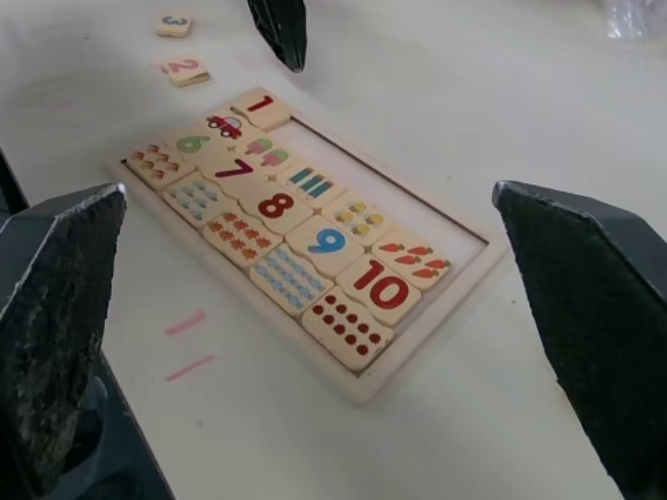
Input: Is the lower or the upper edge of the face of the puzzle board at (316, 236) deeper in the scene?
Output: the upper edge
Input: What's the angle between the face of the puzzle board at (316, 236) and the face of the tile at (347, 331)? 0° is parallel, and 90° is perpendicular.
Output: 2 degrees
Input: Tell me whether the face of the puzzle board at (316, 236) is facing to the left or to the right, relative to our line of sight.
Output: to the right
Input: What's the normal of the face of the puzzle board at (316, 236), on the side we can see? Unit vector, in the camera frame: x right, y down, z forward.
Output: (0.14, -0.63, -0.76)
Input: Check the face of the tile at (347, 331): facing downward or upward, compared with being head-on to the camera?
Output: upward
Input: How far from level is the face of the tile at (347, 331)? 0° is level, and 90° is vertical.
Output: 2 degrees
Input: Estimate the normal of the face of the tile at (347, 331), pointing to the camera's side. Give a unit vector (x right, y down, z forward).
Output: (0.13, -0.60, -0.79)
